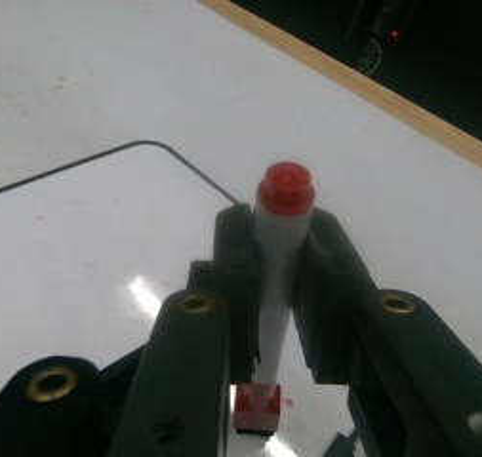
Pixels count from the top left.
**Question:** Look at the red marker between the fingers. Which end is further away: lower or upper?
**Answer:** the lower end

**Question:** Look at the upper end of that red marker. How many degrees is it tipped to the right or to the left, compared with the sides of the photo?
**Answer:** to the right by 6 degrees

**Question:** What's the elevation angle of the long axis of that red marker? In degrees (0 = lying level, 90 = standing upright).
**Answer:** 74 degrees

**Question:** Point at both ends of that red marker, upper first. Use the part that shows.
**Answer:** <290, 162> and <259, 433>

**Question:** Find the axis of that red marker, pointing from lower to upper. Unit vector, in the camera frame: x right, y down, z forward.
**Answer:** x=0.04, y=-0.86, z=-0.52

